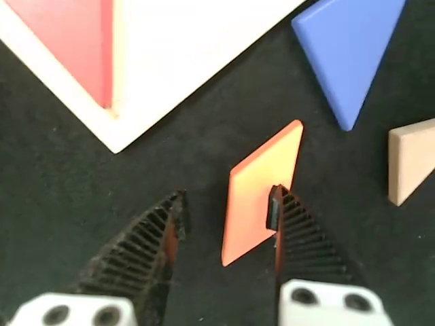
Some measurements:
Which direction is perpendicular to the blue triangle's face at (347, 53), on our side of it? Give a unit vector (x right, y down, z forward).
[0.05, 0.41, -0.91]
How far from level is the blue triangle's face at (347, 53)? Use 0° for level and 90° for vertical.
1 degree
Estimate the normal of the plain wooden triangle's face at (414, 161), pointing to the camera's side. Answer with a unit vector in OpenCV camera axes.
[0.05, 0.42, -0.91]
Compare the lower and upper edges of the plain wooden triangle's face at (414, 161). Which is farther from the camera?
lower
